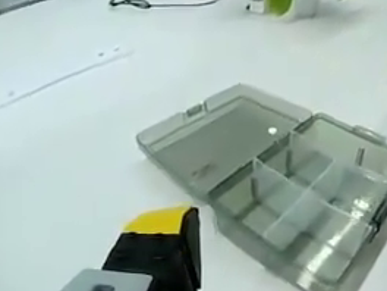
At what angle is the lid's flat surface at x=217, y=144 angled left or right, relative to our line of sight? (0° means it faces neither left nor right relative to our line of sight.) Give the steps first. Normal (right, down, forward): (-0.09, -0.79, -0.61)
Result: 5° left
